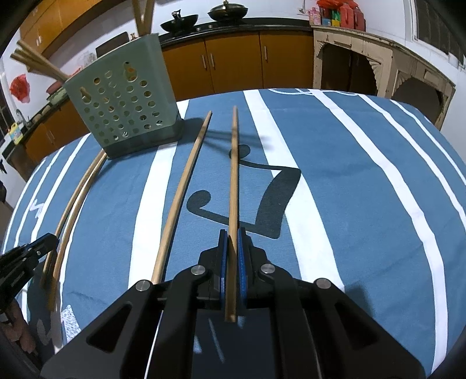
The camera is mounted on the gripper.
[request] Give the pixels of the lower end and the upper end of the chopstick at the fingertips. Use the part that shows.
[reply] (231,322) and (235,105)
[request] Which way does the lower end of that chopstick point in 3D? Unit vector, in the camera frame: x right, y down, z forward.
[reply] x=-0.02, y=0.75, z=-0.66
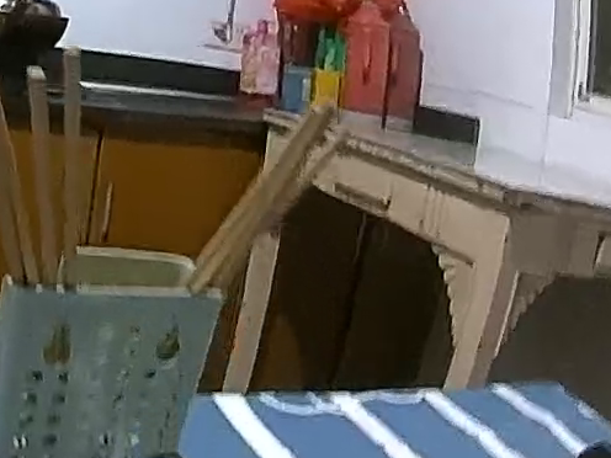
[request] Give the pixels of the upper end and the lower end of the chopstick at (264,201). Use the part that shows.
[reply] (333,108) and (190,293)
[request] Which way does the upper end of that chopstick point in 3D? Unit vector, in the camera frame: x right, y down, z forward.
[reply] x=0.65, y=-0.74, z=-0.20
